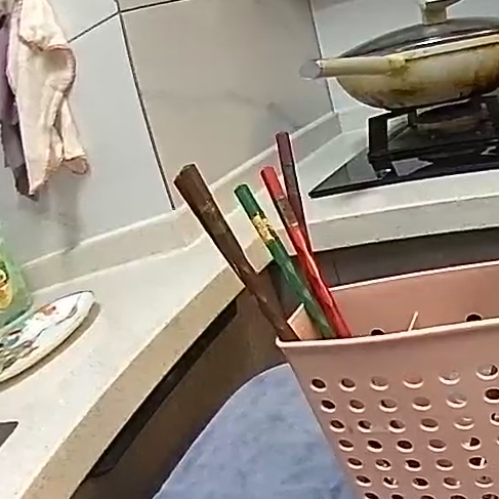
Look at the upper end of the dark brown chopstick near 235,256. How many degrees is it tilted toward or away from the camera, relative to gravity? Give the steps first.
Ends: upper 179,169; lower 294,341
Axis, lower to upper (right, down, forward): x=-0.56, y=-0.80, z=-0.22
Up: x=-0.36, y=-0.90, z=-0.26
Result: 2° away

